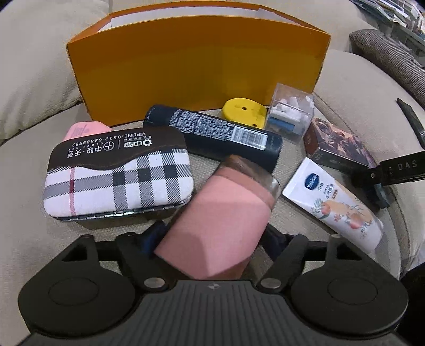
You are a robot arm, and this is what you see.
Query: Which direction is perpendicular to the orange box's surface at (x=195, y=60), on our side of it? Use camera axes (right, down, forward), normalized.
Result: x=0.19, y=0.81, z=-0.55
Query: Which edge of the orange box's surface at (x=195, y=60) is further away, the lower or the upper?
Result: Lower
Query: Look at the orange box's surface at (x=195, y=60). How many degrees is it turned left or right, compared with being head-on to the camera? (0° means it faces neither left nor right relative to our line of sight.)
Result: 8 degrees right
